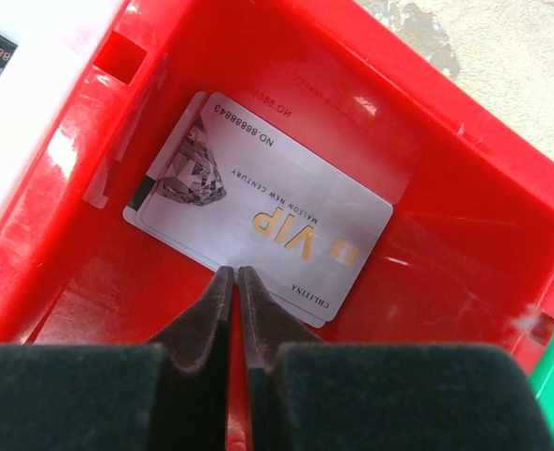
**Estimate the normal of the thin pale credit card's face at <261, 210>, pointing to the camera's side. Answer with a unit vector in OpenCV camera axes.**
[0.30, 0.06, -0.95]

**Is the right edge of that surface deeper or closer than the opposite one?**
deeper

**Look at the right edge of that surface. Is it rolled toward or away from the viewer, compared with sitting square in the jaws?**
away

